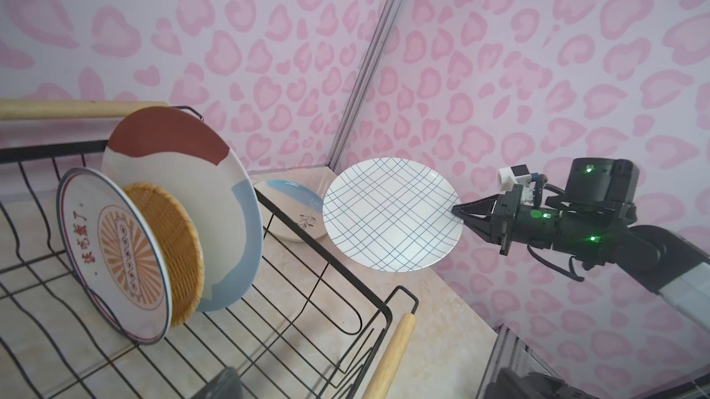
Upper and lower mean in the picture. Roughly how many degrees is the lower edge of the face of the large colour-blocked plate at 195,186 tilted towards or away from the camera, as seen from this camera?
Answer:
13 degrees away from the camera
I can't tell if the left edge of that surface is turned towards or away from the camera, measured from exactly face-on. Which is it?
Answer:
Away from the camera
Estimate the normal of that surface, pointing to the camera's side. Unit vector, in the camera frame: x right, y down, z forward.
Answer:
(-0.26, 0.18, -0.95)
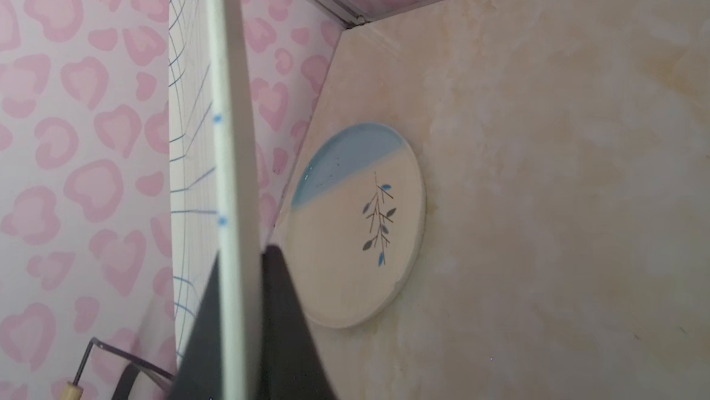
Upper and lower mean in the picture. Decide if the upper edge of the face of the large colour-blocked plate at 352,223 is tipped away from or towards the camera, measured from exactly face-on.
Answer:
Away from the camera
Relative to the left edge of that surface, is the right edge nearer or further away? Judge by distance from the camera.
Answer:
Nearer
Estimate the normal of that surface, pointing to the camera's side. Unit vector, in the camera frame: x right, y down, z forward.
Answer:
(-0.69, -0.32, -0.65)
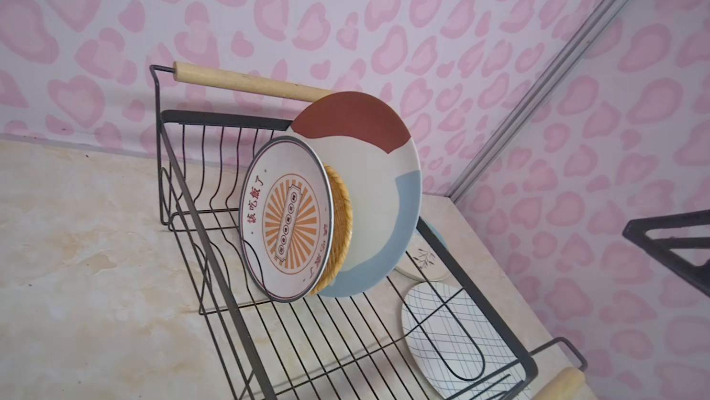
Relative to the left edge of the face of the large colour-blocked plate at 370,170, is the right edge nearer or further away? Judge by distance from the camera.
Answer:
Nearer
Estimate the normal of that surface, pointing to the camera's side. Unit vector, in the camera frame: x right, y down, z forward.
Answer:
(-0.53, -0.03, -0.85)
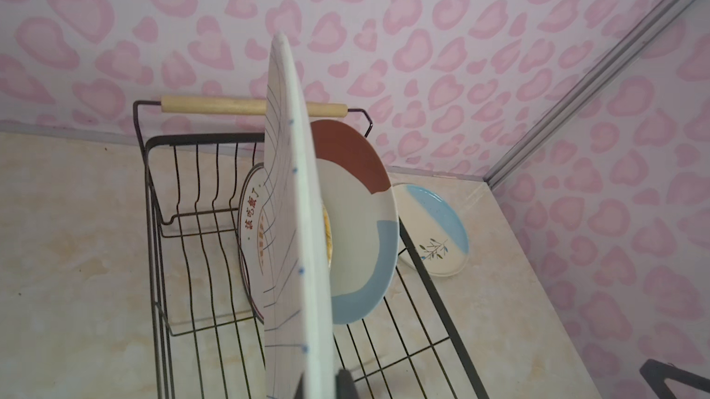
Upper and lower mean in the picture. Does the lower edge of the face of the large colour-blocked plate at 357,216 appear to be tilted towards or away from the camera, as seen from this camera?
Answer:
Away from the camera
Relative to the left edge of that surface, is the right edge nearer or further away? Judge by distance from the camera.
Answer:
Nearer
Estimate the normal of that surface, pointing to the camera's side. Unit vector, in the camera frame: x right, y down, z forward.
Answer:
(-0.67, 0.08, -0.74)
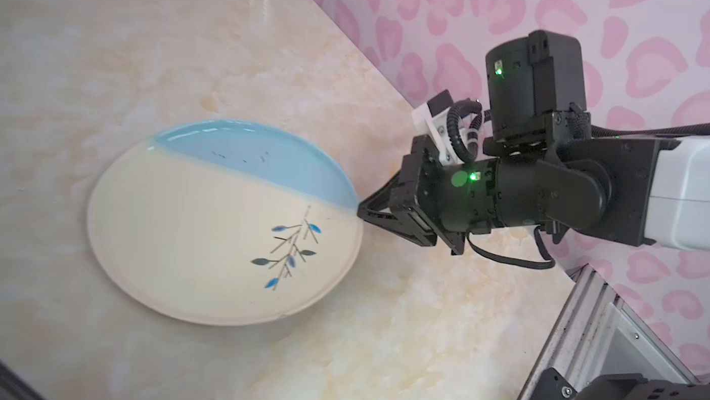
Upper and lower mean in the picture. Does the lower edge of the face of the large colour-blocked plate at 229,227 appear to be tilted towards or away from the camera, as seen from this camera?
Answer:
Towards the camera
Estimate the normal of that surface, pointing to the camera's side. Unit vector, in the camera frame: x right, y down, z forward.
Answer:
(0.21, -0.58, -0.79)
